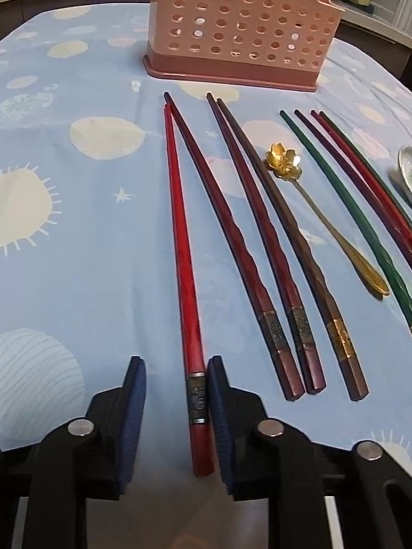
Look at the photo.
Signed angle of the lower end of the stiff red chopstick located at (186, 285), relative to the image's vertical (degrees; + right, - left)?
6

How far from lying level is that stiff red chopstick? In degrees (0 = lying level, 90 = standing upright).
0 deg

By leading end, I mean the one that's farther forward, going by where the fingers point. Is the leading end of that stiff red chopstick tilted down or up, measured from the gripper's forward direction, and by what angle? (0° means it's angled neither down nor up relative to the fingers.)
up by 44 deg

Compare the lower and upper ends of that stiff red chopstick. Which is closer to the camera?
the lower end

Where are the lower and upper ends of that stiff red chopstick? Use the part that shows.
(204, 476) and (165, 94)

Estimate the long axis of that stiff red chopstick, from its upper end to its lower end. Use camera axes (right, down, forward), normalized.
[0.12, 0.85, -0.52]

